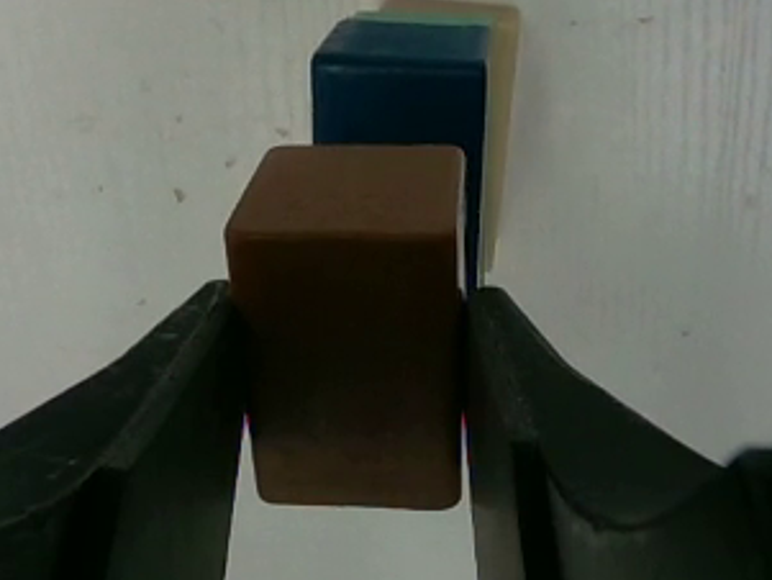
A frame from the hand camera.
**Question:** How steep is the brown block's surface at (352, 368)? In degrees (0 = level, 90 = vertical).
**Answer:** 4 deg

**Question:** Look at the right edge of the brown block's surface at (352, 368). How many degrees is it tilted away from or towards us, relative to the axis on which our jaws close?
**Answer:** 5 deg towards us

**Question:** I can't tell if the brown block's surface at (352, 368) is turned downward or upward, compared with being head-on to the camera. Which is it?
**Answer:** downward

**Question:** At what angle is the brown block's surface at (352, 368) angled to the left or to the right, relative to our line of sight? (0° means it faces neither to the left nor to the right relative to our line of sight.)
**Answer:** 8 deg to the left

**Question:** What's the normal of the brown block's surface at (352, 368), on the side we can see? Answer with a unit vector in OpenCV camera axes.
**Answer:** x=-0.08, y=0.50, z=-0.86

